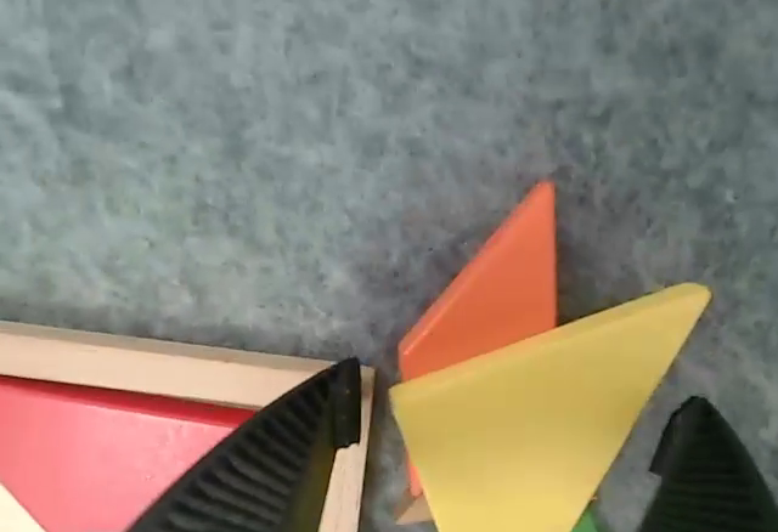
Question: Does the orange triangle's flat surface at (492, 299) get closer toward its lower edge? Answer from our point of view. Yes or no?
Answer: No

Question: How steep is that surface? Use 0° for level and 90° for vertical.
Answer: 0 degrees

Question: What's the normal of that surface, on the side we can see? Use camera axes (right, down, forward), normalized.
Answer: (-0.03, 0.15, -0.99)

